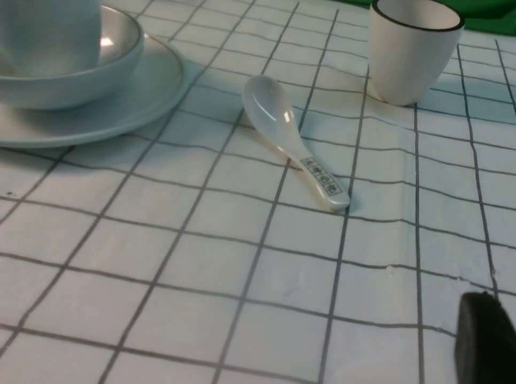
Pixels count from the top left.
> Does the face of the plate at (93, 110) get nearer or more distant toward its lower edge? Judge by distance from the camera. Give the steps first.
Normal (right, down, forward): [0.00, -0.74, -0.68]
Result: nearer
